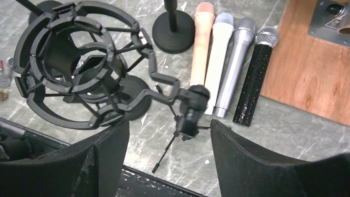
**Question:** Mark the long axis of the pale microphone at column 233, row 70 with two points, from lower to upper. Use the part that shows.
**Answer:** column 219, row 116 and column 249, row 18

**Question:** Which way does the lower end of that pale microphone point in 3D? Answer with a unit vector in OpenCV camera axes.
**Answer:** (-0.30, 0.95, -0.02)

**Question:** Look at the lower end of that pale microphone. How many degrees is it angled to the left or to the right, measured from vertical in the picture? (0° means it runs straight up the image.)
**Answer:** left by 17 degrees

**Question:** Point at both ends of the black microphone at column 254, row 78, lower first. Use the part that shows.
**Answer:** column 240, row 124 and column 270, row 26

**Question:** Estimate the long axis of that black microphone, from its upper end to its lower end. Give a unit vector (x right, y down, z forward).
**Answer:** (-0.31, 0.95, -0.02)

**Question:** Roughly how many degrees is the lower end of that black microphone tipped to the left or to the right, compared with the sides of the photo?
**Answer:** left by 17 degrees

